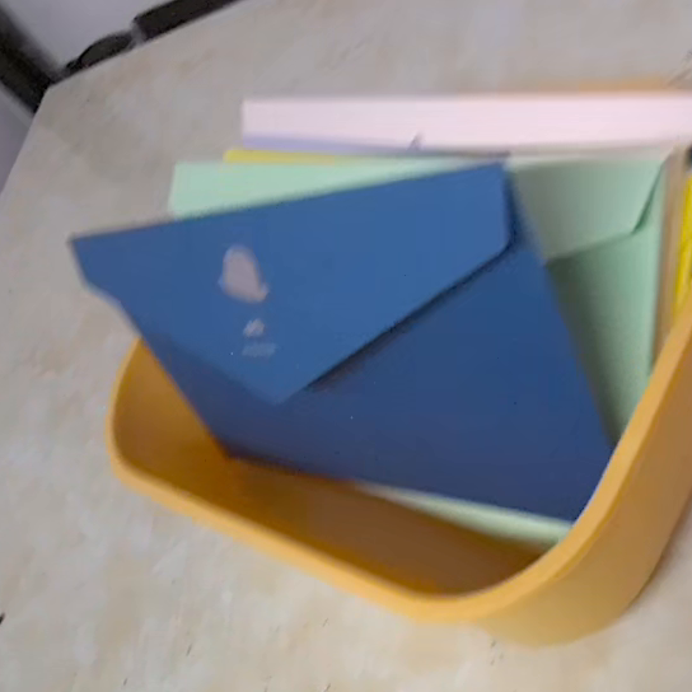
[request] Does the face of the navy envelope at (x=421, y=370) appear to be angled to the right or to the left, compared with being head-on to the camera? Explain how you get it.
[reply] Normal (right, down, forward): x=-0.55, y=0.65, z=-0.52
Result: To the left.
